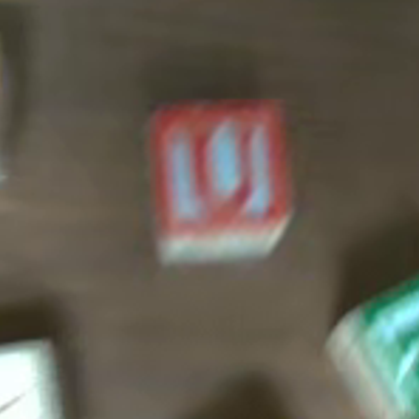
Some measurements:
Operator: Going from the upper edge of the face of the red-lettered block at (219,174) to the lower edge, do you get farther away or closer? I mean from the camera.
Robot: closer
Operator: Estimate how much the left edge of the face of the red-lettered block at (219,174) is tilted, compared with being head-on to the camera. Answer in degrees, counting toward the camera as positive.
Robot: 3
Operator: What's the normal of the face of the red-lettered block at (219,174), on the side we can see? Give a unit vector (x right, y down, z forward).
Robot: [0.04, -0.20, -0.98]
